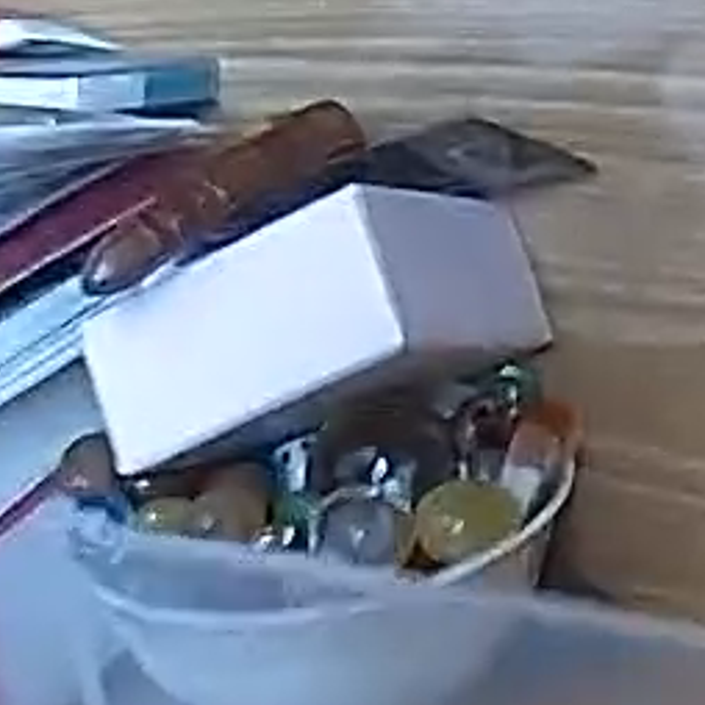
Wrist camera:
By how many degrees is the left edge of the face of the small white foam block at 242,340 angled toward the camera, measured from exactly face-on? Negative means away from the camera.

-33

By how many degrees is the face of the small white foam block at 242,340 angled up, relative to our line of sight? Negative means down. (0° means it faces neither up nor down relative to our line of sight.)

-6

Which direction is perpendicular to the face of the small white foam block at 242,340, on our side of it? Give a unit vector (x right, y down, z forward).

[-0.48, 0.09, -0.87]

